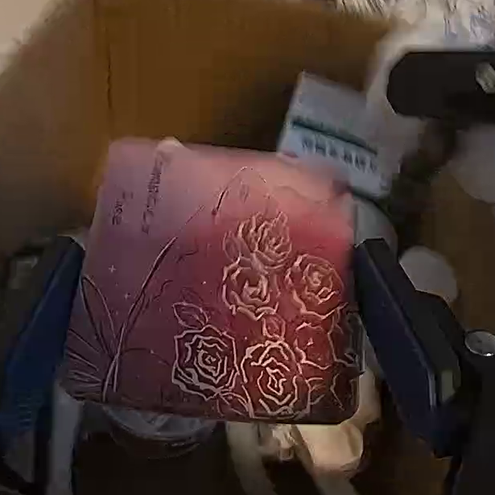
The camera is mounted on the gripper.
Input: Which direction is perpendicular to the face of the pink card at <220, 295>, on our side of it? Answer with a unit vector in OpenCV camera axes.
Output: x=0.05, y=-0.33, z=-0.94
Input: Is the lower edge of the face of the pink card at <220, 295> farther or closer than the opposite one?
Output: closer
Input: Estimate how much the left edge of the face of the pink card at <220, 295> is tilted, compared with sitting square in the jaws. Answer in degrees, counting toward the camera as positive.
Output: -1
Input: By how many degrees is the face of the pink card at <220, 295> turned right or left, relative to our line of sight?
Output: 0°
